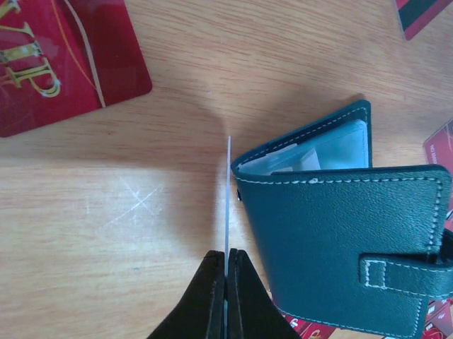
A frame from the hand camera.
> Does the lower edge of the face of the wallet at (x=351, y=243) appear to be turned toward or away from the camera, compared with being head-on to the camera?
Away from the camera.
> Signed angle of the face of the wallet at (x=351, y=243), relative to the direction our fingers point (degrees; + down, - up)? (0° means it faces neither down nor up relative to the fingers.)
7
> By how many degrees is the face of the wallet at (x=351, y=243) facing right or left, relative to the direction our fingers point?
Left by 17 degrees.
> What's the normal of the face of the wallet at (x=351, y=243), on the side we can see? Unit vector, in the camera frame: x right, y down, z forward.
(-0.30, 0.53, -0.80)
